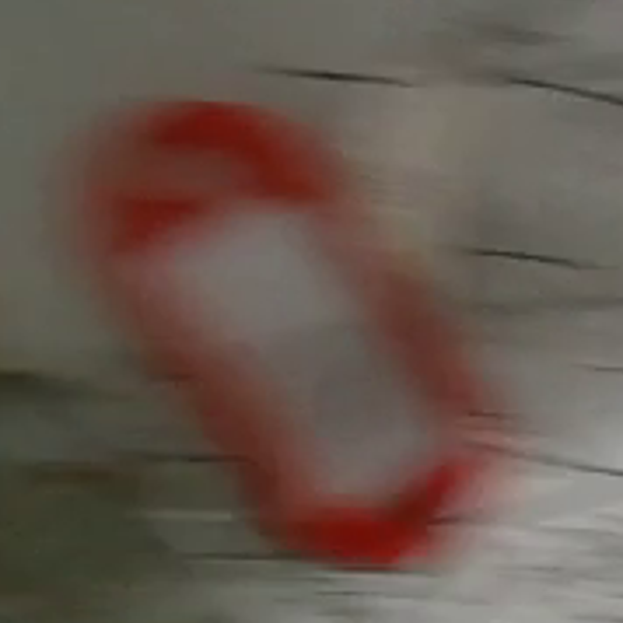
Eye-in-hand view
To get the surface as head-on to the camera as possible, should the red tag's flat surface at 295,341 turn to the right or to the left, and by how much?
Turn it 1 degree to the left.
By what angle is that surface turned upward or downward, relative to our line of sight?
3 degrees upward.
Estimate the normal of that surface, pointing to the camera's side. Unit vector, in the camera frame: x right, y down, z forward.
x=0.03, y=-0.07, z=-1.00
